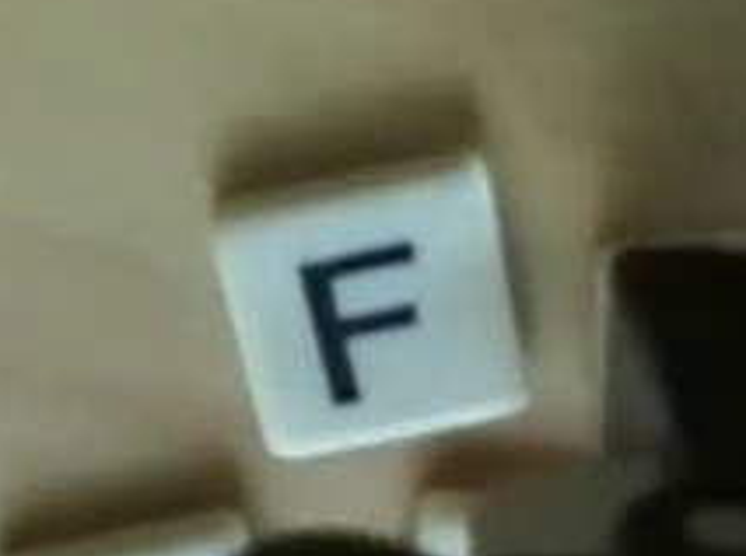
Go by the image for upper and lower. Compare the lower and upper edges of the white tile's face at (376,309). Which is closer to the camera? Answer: Upper.
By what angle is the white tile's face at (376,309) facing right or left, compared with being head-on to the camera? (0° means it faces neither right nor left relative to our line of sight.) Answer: 3 degrees right.
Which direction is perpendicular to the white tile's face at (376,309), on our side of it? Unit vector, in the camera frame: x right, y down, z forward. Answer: (0.04, 0.48, -0.88)
